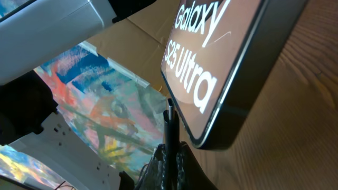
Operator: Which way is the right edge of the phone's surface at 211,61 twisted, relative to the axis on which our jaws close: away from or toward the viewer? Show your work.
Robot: Normal (right, down, forward): x=-0.94, y=-0.24, z=-0.26
Line between the fingertips: x=1.00, y=0.01, z=0.00
Result: Toward.
